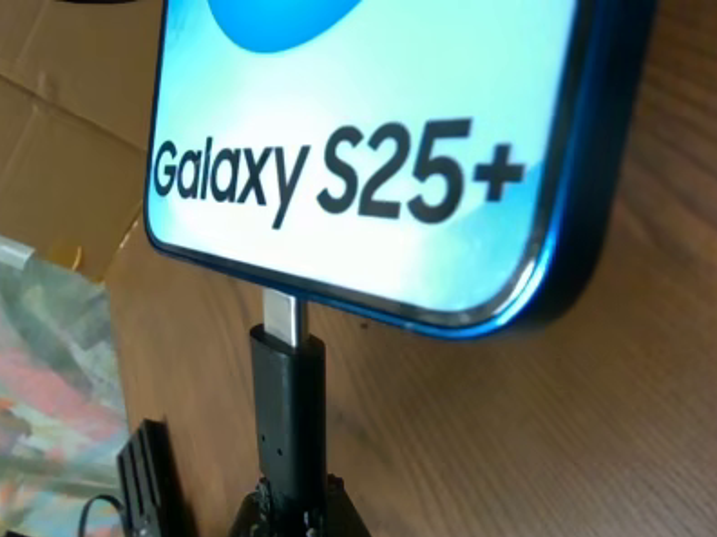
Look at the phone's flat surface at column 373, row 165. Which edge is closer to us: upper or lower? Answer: The lower edge
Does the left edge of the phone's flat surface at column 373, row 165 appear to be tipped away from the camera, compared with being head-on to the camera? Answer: Yes
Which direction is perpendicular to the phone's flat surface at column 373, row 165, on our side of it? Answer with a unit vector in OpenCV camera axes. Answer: (-0.66, -0.12, -0.74)
